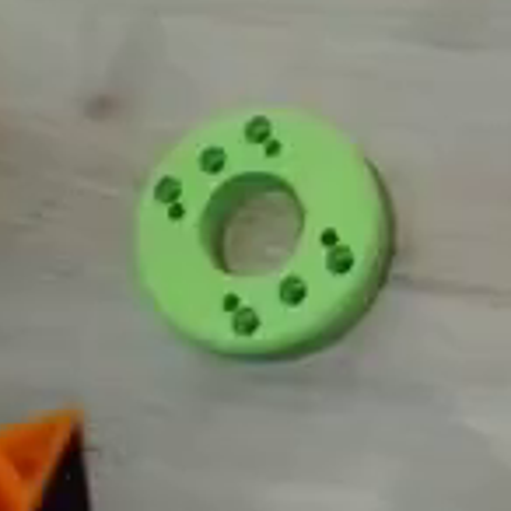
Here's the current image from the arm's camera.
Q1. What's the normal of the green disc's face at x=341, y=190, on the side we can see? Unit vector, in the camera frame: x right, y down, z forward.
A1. (-0.29, -0.28, -0.91)

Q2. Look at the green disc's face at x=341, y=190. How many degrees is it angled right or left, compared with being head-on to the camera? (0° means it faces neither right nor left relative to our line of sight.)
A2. 14° left

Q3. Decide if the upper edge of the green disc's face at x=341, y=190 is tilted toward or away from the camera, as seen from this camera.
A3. away

